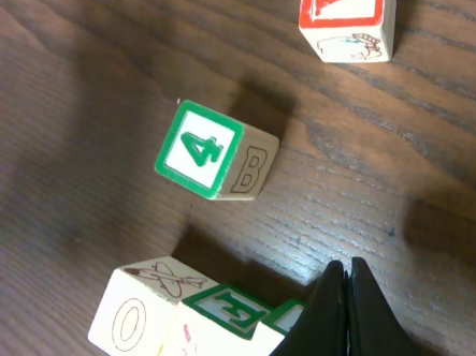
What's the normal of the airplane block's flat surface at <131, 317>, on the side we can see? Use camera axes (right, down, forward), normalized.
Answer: [-0.51, -0.07, -0.86]
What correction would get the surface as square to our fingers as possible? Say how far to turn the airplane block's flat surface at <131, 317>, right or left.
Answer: Turn it right by 17 degrees.
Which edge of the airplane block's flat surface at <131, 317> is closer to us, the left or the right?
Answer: The right edge.
